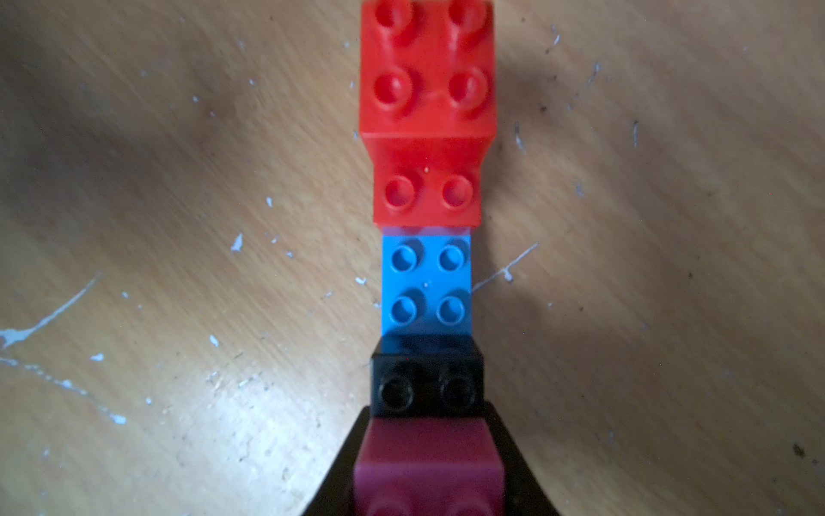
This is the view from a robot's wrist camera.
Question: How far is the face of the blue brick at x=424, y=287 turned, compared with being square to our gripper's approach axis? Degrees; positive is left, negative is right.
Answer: 0

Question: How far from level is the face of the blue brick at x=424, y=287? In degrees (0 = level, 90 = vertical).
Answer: 3°.

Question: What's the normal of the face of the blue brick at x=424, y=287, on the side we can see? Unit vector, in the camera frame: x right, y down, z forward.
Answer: (-0.02, -0.02, -1.00)

